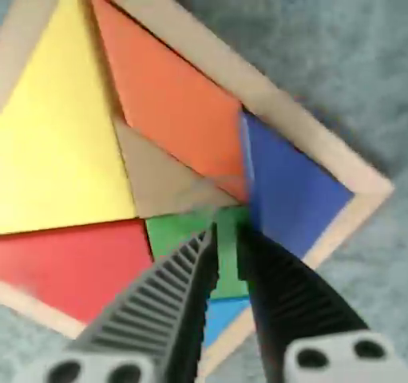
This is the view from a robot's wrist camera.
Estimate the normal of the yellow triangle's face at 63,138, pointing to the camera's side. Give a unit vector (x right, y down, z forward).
(-0.12, 0.44, -0.89)
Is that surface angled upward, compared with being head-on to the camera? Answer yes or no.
No
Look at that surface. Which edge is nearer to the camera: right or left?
The right edge
